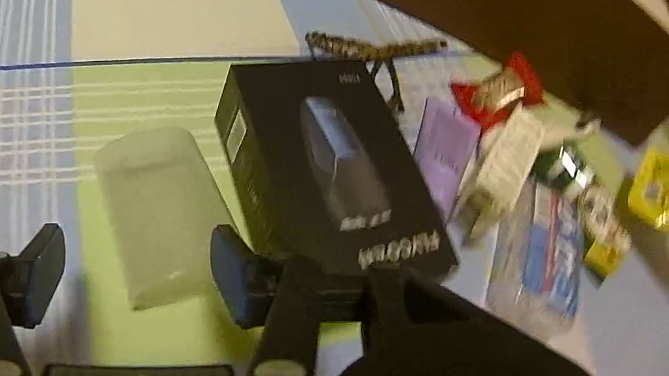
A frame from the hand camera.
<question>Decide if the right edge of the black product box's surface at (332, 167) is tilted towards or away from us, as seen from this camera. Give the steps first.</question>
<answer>Normal (right, down, forward): (0.37, -0.51, -0.78)
Result: away from us</answer>
